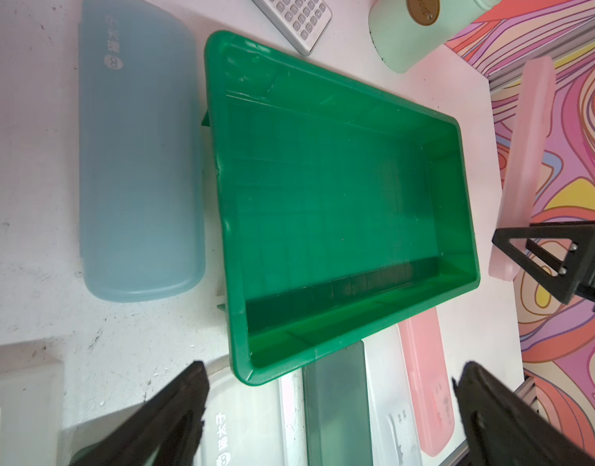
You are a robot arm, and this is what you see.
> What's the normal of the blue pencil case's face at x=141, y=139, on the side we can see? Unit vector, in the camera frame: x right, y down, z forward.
x=0.48, y=-0.09, z=-0.87
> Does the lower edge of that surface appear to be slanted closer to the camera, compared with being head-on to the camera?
yes
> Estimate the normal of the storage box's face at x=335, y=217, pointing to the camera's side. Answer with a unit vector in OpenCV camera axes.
x=0.49, y=-0.09, z=-0.87
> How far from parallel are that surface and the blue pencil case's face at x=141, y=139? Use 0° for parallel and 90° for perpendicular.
1 degree
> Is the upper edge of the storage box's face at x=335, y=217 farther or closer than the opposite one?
farther
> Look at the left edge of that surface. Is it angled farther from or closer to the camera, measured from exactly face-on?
closer to the camera
